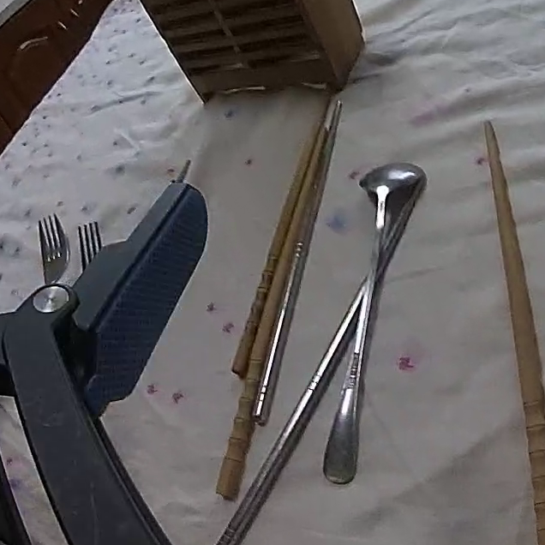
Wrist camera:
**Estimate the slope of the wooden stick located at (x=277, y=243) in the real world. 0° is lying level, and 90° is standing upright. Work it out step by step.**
Ends: upper (x=322, y=109); lower (x=236, y=376)
Axis, lower to upper (right, down, forward): [0.27, -0.85, 0.46]
Up: [-0.46, -0.53, -0.71]
Result: 0 degrees

